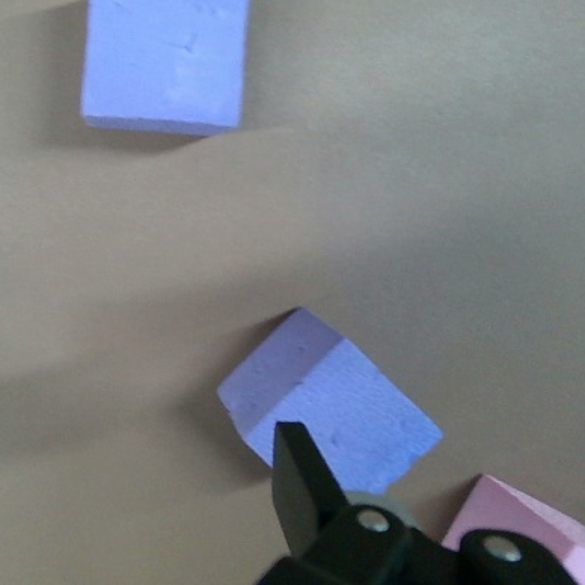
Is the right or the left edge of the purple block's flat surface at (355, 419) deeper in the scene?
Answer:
Right.
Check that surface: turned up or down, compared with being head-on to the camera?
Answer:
Down.
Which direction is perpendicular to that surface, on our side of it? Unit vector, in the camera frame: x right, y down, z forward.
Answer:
(0.30, 0.18, -0.94)
